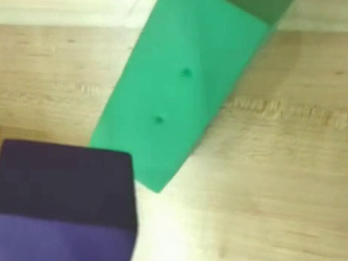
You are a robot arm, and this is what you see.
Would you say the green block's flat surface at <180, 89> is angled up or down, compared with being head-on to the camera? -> down
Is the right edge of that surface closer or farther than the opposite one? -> closer
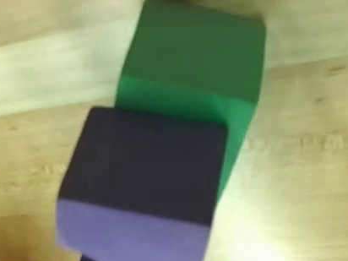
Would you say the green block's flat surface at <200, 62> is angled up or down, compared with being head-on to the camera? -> up
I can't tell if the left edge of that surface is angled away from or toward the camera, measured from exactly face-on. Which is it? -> toward
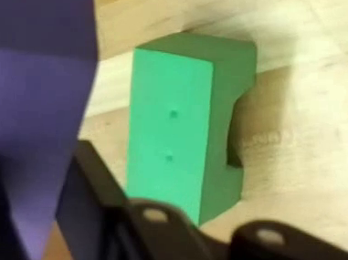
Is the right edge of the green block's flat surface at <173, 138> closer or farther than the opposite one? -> closer
